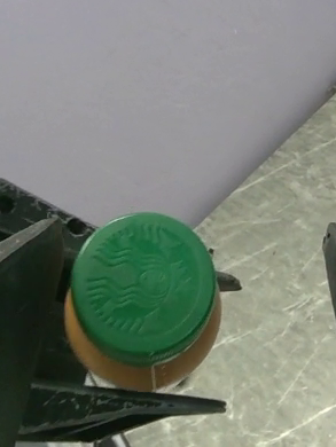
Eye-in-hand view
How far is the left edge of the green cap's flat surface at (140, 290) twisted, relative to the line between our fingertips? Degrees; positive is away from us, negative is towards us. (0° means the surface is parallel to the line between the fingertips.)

-6

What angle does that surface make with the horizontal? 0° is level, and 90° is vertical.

36 degrees

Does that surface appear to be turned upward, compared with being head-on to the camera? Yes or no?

yes

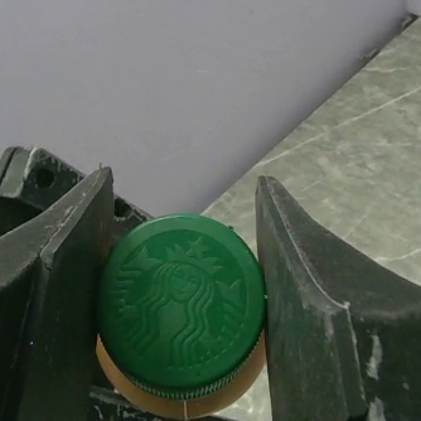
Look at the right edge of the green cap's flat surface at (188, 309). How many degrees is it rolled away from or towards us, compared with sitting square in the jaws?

4 degrees towards

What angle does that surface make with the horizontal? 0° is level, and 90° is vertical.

29 degrees

